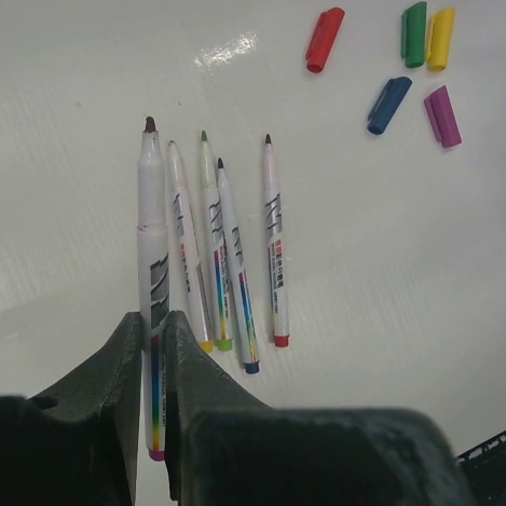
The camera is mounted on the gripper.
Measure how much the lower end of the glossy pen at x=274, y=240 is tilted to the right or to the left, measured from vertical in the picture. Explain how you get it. Ends: lower x=282, y=346; upper x=267, y=134
Result: to the right by 4°
